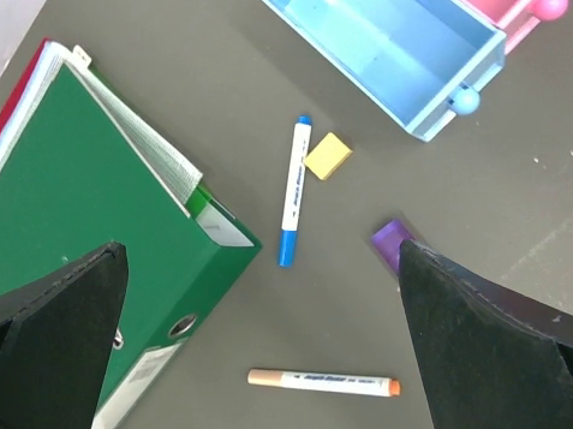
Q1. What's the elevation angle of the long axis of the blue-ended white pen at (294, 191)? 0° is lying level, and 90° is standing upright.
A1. 1 degree.

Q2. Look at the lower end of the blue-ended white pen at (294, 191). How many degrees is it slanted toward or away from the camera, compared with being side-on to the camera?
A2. 0 degrees.

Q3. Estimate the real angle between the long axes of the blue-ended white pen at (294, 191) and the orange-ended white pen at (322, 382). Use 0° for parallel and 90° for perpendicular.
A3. 77 degrees.

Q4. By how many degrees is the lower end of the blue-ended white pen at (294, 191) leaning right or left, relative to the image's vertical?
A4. 8 degrees left.

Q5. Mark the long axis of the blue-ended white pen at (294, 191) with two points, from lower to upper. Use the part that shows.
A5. (283, 266) and (304, 115)

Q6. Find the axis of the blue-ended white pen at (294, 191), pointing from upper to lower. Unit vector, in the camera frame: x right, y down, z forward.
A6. x=-0.14, y=0.99, z=0.05

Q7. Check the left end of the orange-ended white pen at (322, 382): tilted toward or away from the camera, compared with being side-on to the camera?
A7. Away from the camera.

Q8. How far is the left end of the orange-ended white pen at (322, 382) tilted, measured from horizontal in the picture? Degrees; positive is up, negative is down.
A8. 4

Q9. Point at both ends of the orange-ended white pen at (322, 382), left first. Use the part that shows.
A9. (247, 376) and (400, 388)

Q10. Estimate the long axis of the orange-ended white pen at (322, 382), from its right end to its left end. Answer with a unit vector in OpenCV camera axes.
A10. x=-0.93, y=0.07, z=0.36

